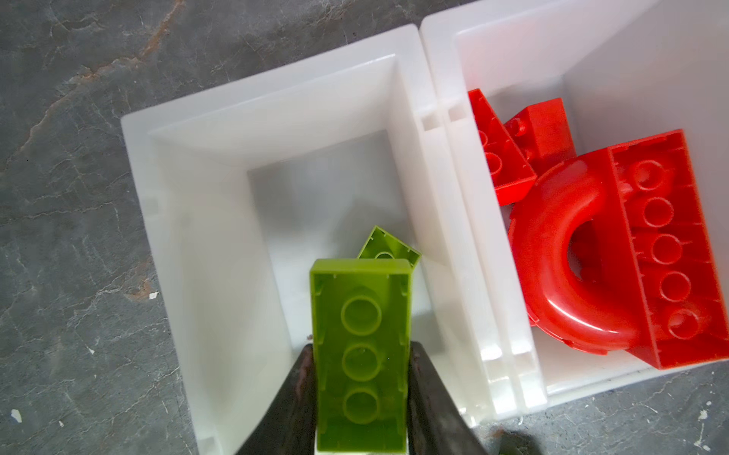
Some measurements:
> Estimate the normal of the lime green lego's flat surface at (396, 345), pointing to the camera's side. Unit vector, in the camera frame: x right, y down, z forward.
(-0.02, 0.14, -0.99)
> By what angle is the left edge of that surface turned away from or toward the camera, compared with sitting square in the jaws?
Away from the camera by 2°.
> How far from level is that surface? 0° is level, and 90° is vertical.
7°.
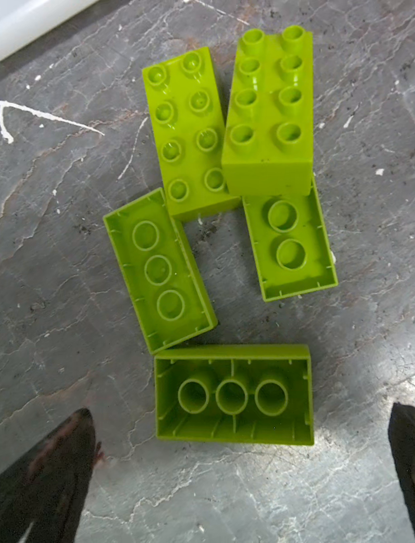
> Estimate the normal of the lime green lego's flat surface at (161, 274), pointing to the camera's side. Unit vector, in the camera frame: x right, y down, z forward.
(-0.28, 0.01, -0.96)
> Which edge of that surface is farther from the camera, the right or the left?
The left edge.
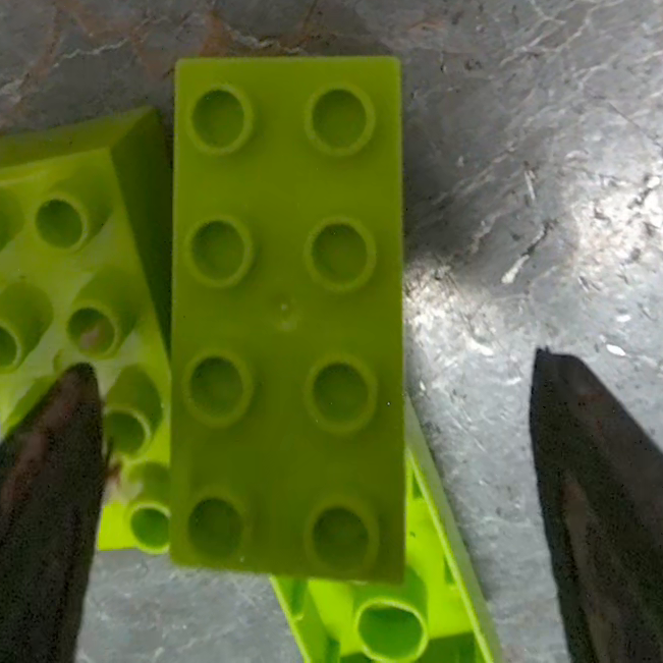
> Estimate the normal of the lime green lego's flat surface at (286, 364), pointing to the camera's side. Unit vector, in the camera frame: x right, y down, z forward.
(-0.10, 0.25, -0.96)
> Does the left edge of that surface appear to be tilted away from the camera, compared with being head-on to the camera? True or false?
True.
